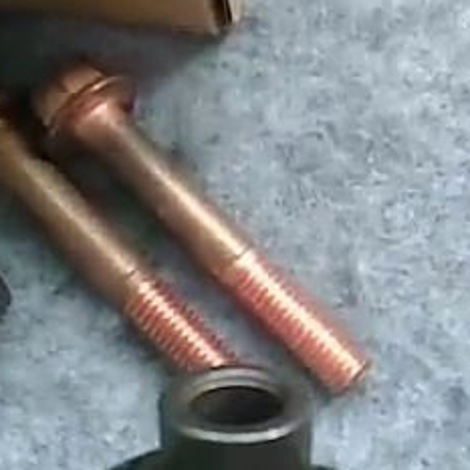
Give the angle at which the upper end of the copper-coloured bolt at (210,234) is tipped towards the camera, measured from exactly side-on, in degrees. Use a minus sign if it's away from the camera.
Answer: -12
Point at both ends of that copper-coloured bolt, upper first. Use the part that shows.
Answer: (54,76) and (356,381)
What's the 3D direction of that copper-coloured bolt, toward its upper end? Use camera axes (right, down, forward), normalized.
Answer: x=-0.69, y=-0.70, z=0.17
